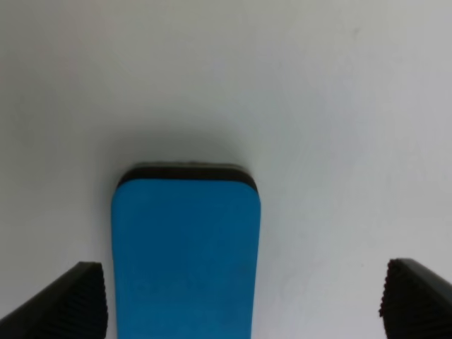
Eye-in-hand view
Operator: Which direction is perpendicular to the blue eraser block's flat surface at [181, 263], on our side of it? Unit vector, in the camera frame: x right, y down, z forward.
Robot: (0.06, 0.38, -0.92)
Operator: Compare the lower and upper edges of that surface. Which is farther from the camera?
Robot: lower
